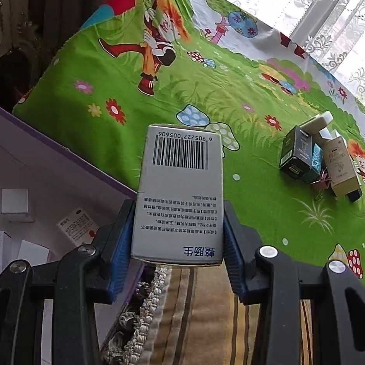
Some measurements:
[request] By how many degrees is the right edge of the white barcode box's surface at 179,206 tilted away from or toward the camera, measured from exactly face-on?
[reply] away from the camera by 8°
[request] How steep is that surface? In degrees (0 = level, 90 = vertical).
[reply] 18°
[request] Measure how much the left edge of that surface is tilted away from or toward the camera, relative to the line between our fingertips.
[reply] toward the camera by 6°
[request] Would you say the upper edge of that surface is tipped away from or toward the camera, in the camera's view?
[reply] away from the camera
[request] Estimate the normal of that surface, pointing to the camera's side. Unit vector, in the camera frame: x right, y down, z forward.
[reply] (0.14, -0.28, -0.95)
